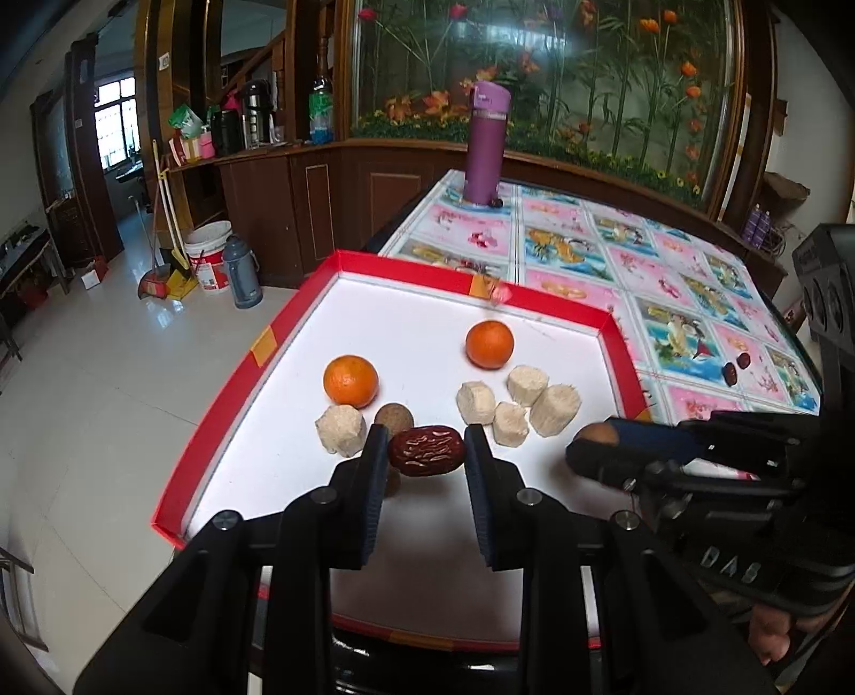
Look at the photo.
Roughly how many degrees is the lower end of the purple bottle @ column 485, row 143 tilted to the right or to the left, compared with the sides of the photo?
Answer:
7 degrees to the left
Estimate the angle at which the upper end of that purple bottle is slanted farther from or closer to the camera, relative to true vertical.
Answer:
1 degree closer to the camera
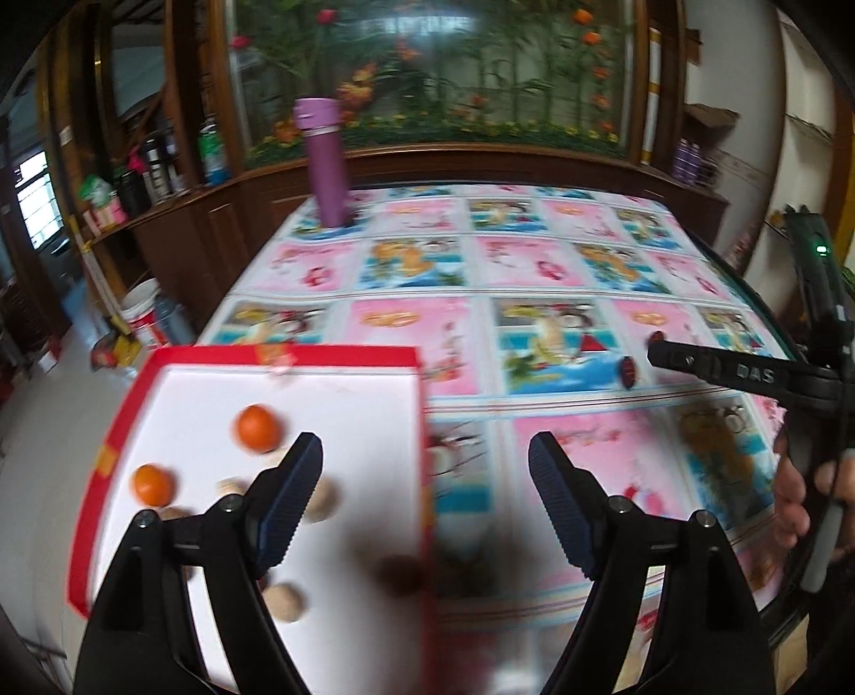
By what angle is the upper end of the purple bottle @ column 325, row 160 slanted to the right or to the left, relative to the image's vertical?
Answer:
10 degrees to the left
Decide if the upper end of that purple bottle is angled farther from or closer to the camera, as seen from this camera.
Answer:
closer to the camera
